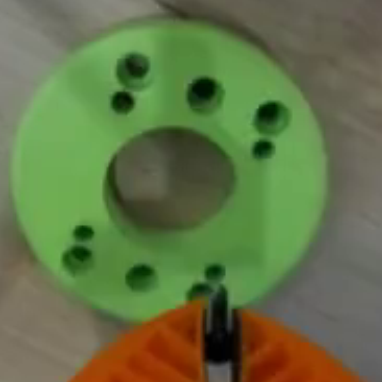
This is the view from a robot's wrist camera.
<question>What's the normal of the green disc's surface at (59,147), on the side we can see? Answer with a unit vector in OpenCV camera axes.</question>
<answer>[0.03, 0.36, -0.93]</answer>
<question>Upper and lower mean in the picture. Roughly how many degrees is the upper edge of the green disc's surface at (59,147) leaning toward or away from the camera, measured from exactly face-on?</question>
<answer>18° toward the camera.</answer>
